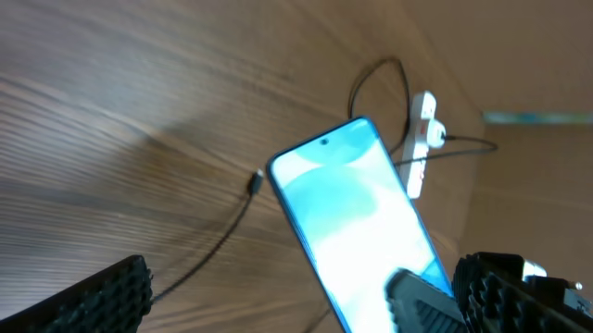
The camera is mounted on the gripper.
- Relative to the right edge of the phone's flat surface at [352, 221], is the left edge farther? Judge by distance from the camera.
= No
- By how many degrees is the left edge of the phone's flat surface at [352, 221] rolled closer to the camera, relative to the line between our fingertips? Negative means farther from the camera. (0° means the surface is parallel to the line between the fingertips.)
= 19
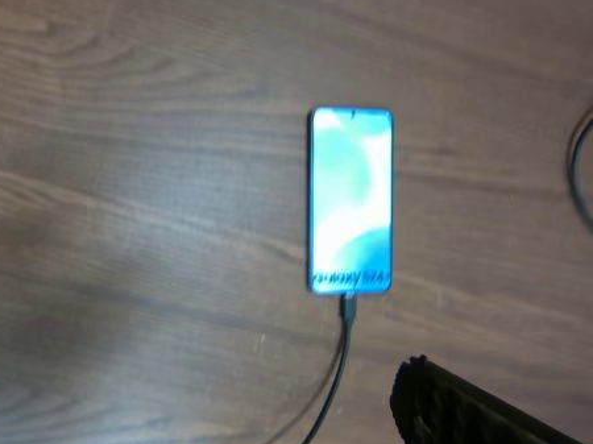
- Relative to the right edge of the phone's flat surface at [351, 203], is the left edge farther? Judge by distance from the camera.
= No
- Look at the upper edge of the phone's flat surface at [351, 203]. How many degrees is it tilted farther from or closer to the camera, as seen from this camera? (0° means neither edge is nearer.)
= 2° farther
